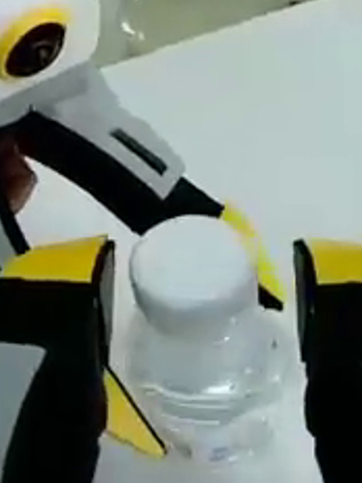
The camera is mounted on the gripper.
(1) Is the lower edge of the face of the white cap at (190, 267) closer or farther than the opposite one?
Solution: Closer.
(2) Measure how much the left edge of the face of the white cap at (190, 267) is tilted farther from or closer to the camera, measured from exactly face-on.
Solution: Closer to the camera by 1 degree.
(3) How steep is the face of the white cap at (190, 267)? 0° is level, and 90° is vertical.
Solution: 10 degrees.
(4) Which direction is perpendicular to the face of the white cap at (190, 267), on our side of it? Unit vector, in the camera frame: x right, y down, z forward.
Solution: (0.00, -0.51, -0.86)
